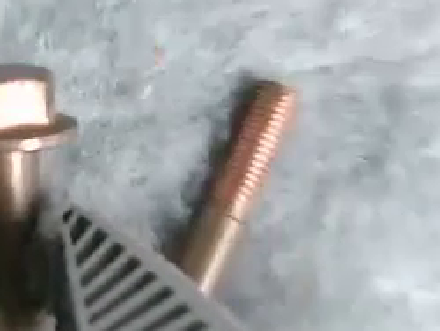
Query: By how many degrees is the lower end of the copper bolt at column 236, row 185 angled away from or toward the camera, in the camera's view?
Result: 3° toward.
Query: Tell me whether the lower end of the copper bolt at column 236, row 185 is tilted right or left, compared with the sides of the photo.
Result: Left.
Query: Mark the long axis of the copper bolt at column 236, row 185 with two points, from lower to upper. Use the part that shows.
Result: column 189, row 285 and column 284, row 85
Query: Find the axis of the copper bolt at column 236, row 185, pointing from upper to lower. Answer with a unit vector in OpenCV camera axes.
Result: (-0.43, 0.90, -0.07)
